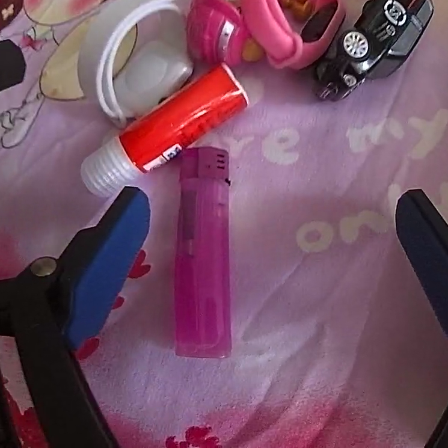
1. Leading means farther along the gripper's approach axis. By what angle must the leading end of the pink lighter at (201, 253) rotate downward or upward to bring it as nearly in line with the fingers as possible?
Turn it 41° down.
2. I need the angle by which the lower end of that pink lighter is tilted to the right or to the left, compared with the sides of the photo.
1° left.
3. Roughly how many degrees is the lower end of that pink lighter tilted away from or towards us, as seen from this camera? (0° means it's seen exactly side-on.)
10° towards.
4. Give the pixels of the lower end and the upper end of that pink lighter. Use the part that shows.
(202, 357) and (205, 146)
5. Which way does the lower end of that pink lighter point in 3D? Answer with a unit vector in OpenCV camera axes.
(-0.01, 0.97, -0.23)
